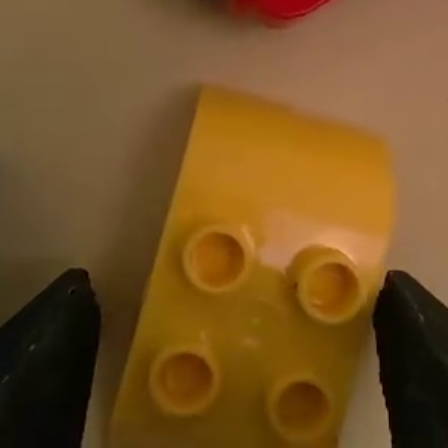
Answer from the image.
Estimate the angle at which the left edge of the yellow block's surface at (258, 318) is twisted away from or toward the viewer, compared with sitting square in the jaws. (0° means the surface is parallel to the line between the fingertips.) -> 4° toward
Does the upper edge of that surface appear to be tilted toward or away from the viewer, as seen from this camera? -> Toward
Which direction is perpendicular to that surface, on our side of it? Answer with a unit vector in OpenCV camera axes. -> [0.05, 0.12, -0.99]
